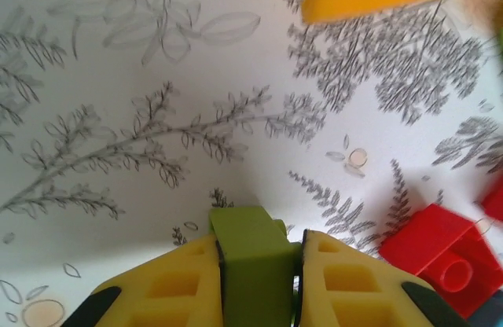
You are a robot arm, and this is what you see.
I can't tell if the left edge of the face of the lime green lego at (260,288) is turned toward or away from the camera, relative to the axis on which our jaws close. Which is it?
toward
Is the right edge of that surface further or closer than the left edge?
further
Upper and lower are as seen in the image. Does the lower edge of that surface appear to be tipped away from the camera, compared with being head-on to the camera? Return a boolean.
true
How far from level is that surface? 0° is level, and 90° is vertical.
6°
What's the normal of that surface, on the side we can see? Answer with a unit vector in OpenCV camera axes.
(0.30, 0.26, -0.92)
